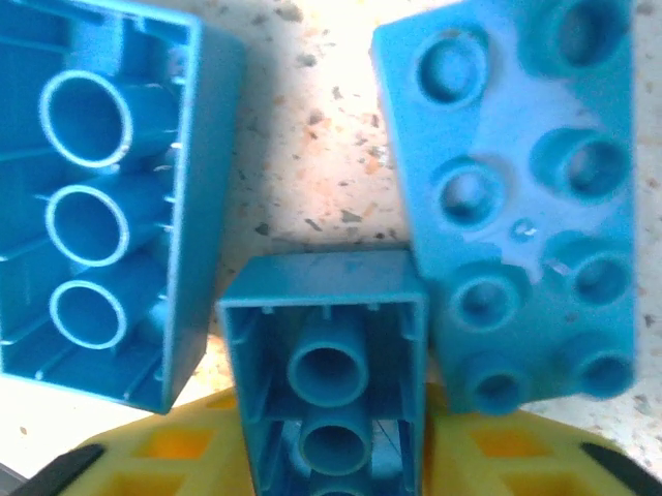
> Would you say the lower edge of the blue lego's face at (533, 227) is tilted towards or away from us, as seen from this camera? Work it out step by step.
Normal (right, down, forward): x=-0.10, y=0.29, z=-0.95
Result: Away.
